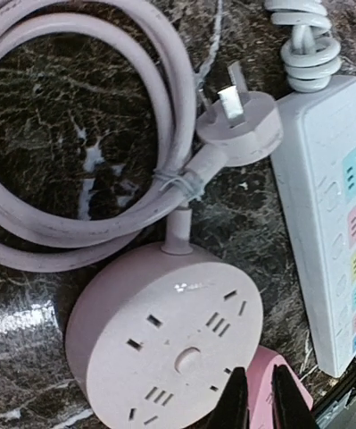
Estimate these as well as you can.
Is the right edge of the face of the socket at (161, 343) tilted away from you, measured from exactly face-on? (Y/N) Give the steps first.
Normal (right, down, forward): x=0.54, y=0.23, z=-0.81
Result: Y
